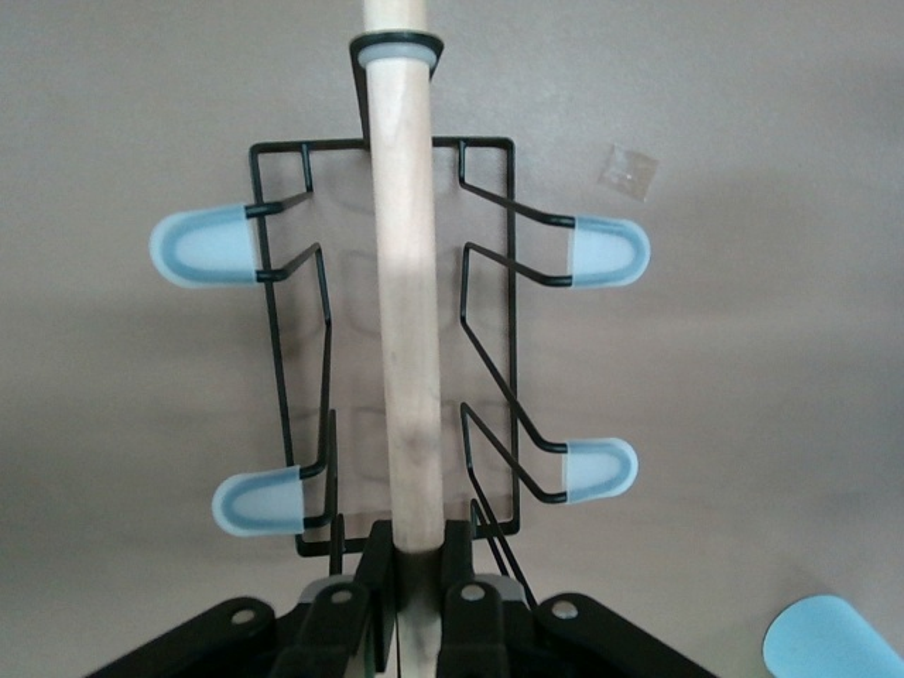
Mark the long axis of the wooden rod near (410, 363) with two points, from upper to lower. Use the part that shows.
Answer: (402, 58) and (420, 677)
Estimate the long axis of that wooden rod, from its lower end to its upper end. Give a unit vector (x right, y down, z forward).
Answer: x=-0.01, y=-0.97, z=-0.22
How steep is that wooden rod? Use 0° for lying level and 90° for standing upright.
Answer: 0 degrees
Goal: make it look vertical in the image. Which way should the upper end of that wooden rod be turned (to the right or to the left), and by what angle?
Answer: turn it right by 2 degrees
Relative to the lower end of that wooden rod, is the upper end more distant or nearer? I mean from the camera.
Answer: nearer
